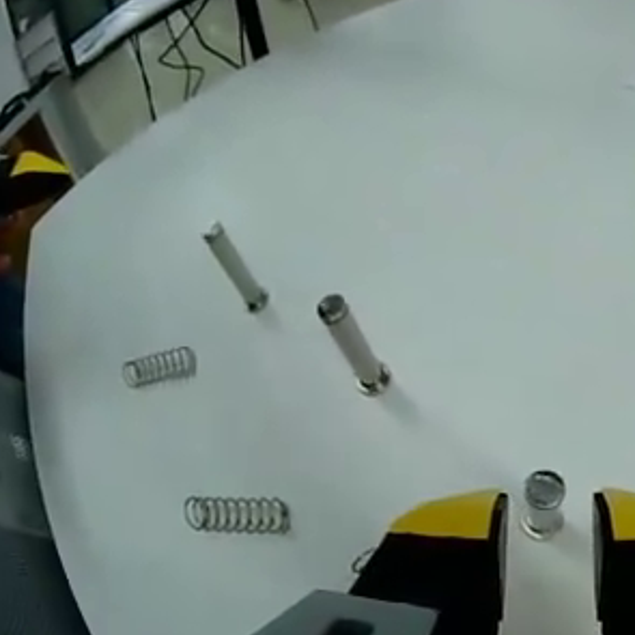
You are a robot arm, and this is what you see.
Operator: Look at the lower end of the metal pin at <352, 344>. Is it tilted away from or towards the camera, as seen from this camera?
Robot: away
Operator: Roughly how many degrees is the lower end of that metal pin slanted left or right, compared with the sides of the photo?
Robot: 31 degrees right
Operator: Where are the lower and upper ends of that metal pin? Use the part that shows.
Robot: <382, 391> and <325, 297>
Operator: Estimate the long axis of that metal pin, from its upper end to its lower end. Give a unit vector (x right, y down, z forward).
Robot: (0.37, 0.58, 0.72)
